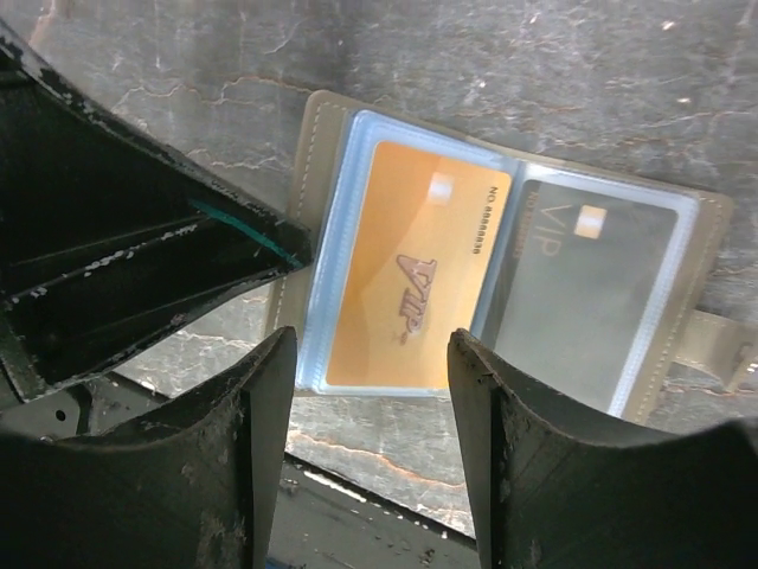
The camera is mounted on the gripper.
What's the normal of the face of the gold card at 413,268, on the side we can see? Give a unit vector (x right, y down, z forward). x=0.36, y=0.31, z=-0.88
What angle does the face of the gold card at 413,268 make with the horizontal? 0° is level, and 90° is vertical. 34°.
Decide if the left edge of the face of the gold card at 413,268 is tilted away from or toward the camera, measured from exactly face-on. Toward.
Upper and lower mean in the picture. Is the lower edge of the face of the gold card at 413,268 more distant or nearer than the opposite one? More distant.
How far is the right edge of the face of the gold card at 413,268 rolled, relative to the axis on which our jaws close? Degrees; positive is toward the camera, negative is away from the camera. -20
